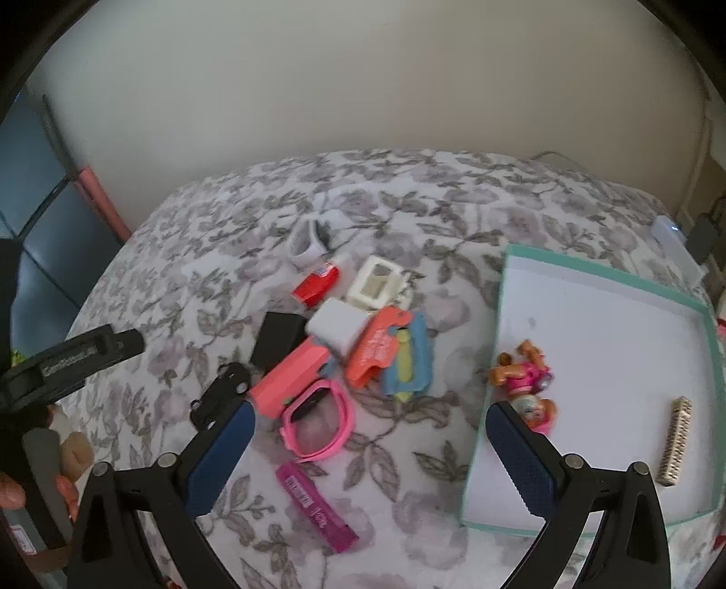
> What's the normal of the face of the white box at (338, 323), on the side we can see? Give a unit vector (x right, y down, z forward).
(-0.18, -0.62, -0.76)
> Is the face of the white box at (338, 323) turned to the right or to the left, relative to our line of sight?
Left.
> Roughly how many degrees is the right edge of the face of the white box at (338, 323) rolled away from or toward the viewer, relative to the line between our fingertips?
10 degrees toward.
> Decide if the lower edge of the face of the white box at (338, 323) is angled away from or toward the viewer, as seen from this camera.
Toward.
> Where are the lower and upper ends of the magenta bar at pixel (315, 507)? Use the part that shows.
(350, 548) and (283, 463)
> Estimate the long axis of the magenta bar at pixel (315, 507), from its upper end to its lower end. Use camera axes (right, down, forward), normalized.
(0.63, 0.49, -0.60)
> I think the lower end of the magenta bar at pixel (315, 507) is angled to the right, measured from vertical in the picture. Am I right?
Yes.
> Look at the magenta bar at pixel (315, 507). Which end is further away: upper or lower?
Upper.
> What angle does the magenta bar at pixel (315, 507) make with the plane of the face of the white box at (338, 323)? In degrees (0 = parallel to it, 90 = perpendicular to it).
3 degrees.
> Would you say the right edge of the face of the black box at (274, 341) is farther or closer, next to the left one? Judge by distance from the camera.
Closer.
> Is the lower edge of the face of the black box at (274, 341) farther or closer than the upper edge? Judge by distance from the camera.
Closer.
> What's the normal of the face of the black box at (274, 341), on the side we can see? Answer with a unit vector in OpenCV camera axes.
(-0.25, -0.54, -0.80)
